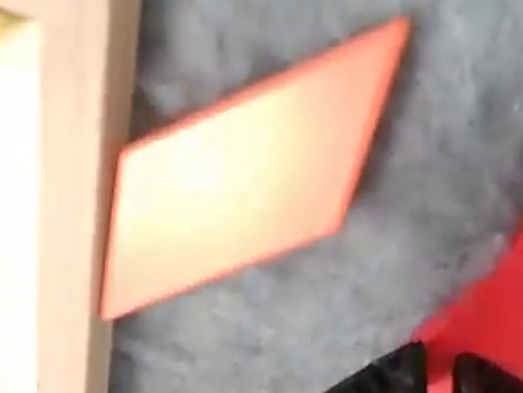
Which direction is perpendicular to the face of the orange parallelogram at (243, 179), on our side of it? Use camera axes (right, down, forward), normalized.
(-0.31, 0.40, -0.86)
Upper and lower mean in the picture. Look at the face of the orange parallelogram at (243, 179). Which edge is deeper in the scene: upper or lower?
lower
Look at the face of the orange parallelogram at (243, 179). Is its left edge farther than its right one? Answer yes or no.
yes
